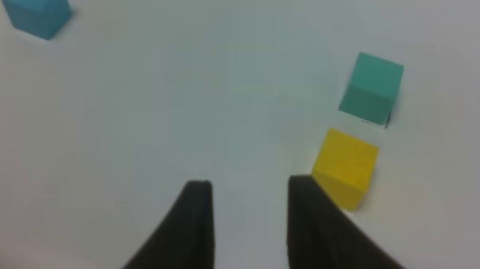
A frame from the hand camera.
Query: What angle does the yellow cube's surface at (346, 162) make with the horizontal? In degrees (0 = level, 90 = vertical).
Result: 2 degrees
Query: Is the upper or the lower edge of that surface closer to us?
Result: the lower edge
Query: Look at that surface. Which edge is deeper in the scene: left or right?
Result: the right edge
